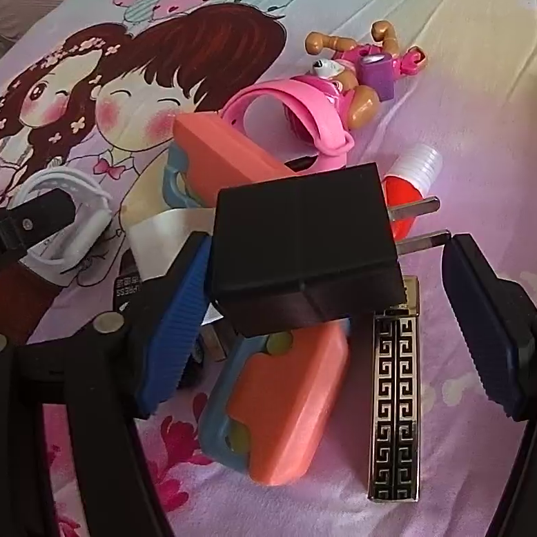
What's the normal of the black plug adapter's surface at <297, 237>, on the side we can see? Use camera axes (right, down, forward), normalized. [-0.27, -0.44, -0.86]
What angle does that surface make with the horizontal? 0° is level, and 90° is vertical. 4°.
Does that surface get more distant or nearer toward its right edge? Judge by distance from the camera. Nearer.
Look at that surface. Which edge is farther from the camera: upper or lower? The upper edge.
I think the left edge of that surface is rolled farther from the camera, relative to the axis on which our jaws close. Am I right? Yep.
